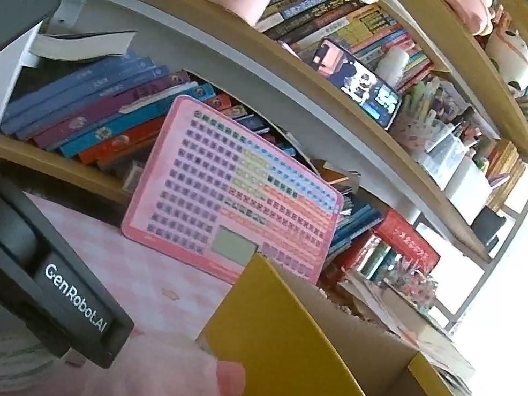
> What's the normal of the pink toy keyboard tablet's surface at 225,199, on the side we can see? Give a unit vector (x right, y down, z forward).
x=0.55, y=-0.07, z=-0.83
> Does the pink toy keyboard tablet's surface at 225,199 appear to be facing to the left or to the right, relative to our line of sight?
right
